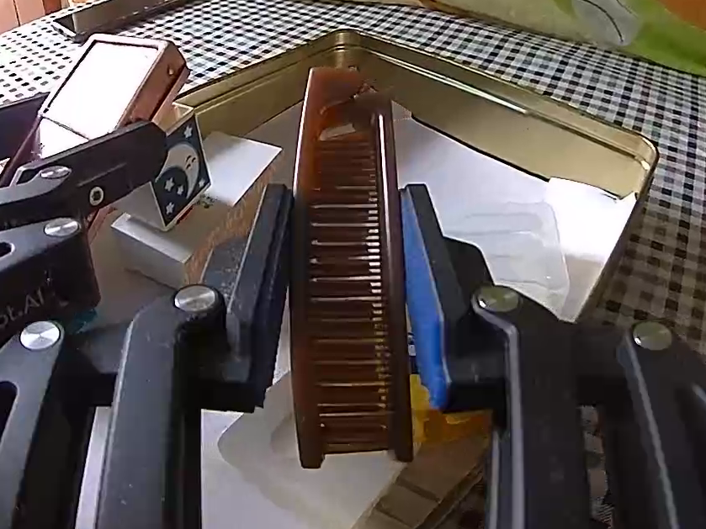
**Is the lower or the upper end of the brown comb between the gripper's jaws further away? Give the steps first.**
Ends: upper (346, 67); lower (351, 468)
Axis, lower to upper (right, down, forward): x=-0.02, y=-0.95, z=0.31
Result: Upper

